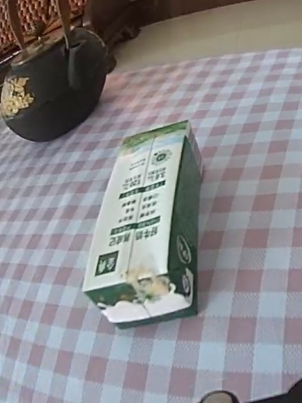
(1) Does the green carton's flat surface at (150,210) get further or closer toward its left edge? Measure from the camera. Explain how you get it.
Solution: Normal (right, down, forward): x=-0.42, y=-0.70, z=-0.58
Result: further
